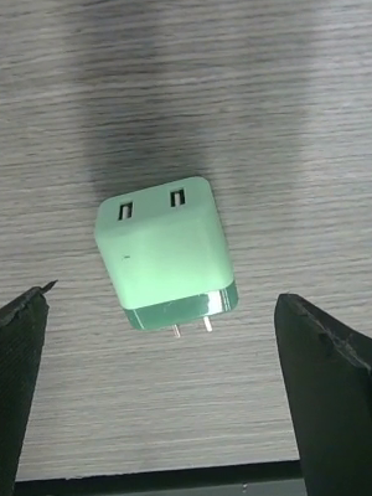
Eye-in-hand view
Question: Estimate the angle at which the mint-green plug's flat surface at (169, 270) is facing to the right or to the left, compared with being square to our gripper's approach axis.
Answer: 4° to the right

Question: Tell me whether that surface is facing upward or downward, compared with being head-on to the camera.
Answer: Downward

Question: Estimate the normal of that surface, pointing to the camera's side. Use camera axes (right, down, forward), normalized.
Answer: x=0.09, y=0.54, z=-0.84

